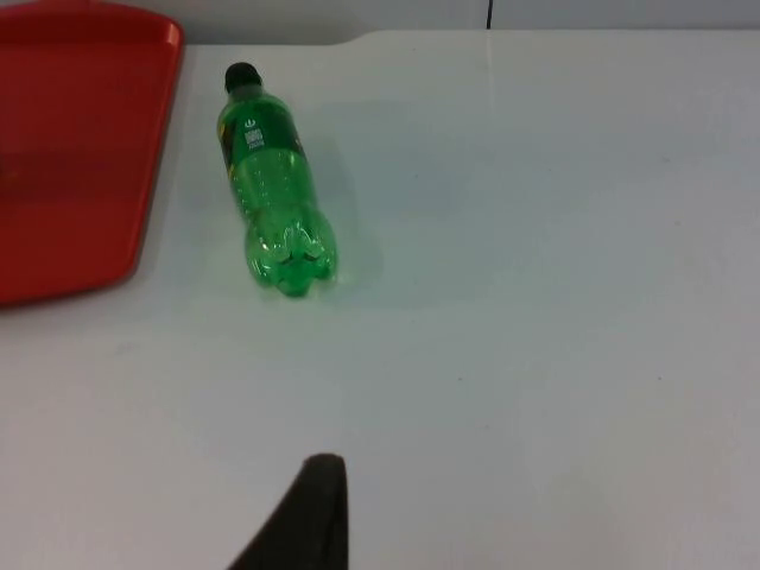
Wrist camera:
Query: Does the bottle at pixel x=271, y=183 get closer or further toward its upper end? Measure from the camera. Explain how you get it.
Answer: Ends: upper x=234, y=64; lower x=305, y=293
Axis, lower to upper (right, down, forward): [-0.30, -0.80, 0.52]
Result: Further
